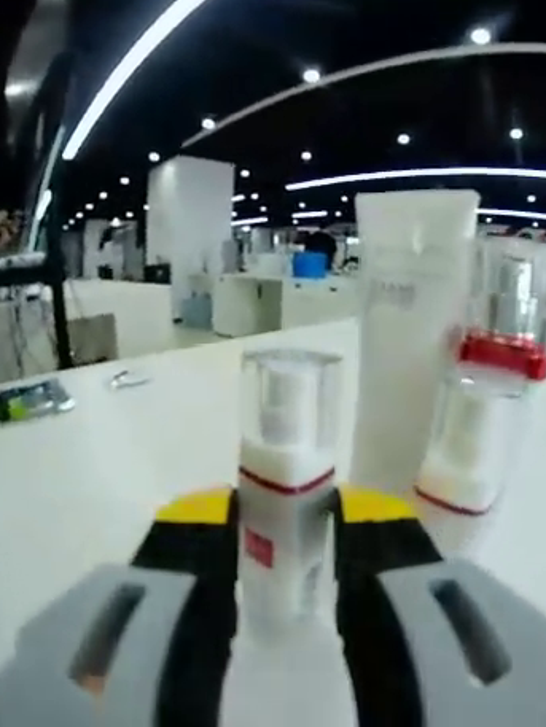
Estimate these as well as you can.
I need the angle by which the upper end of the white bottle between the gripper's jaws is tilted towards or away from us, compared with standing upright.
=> 10° away
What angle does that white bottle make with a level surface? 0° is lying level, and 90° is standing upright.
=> 80°
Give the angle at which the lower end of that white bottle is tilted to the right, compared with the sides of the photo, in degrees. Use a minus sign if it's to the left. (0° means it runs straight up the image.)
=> -4
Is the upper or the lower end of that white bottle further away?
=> Lower
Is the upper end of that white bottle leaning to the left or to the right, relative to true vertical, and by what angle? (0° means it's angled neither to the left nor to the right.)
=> 2° right
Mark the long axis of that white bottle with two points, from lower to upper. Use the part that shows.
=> (276, 638) and (295, 350)
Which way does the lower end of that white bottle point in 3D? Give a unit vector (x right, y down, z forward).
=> [-0.05, 0.99, 0.12]
